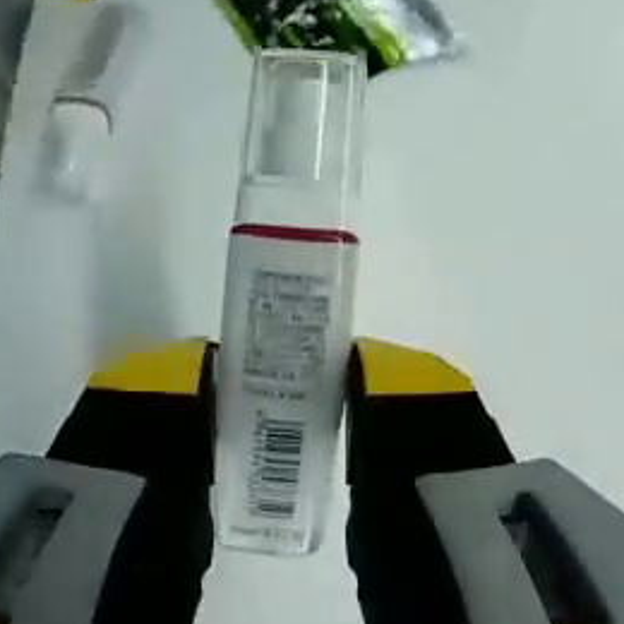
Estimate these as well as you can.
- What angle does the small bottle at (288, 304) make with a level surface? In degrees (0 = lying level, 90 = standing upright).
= 27°
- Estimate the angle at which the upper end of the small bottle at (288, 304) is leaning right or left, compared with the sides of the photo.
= right by 6°
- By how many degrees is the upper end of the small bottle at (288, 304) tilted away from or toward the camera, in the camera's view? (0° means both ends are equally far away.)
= toward by 10°
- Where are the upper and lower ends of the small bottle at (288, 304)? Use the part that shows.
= (309, 51) and (261, 552)
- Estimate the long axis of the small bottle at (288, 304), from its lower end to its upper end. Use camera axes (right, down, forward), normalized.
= (0.09, -0.98, -0.15)
